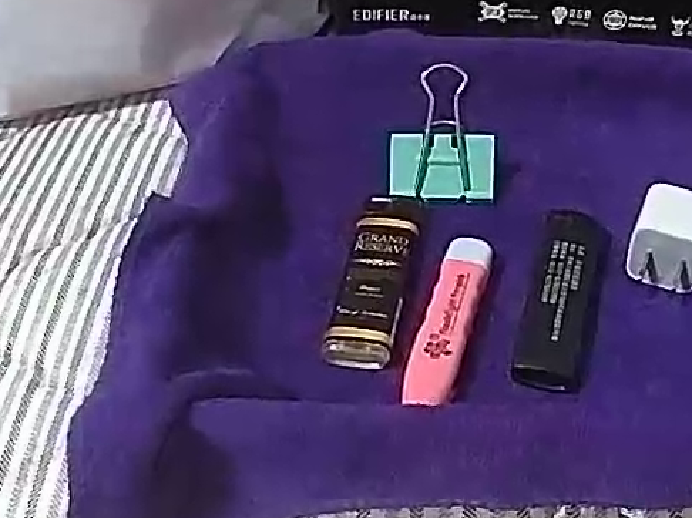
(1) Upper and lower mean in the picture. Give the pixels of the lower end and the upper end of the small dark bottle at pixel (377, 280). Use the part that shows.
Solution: (354, 371) and (401, 189)
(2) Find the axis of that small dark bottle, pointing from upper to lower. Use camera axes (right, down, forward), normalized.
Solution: (-0.20, 0.69, -0.70)
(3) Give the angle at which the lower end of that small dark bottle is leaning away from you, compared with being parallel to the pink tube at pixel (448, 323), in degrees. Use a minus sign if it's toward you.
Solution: -1
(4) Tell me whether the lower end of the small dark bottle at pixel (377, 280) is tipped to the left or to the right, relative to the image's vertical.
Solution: left
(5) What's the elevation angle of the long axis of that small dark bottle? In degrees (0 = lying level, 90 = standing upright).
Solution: 1 deg
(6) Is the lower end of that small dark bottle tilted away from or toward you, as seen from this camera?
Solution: toward
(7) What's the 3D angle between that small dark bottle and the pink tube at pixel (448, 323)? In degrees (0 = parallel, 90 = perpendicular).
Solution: 5 deg
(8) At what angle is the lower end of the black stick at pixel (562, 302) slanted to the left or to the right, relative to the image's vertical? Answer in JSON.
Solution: {"direction": "left", "degrees": 12}
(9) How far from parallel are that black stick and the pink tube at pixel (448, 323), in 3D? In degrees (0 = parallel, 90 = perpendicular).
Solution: 1 deg
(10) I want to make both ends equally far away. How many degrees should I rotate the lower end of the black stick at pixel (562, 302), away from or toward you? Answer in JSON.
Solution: {"turn": "away", "degrees": 44}
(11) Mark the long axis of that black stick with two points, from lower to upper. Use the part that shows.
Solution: (544, 391) and (581, 212)
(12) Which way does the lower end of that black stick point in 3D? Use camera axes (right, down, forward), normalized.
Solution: (-0.31, 0.69, -0.66)
